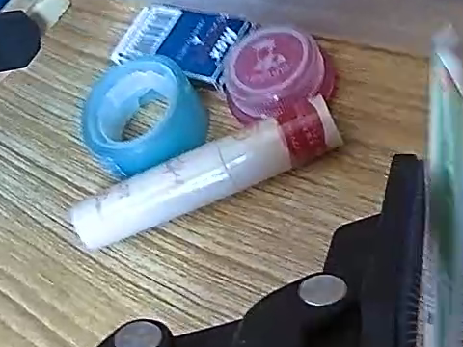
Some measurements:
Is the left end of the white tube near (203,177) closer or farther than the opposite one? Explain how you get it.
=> Ends: left (74,233); right (333,118)
Axis, right to left (right, down, forward): [-0.89, 0.40, 0.20]
Result: Farther
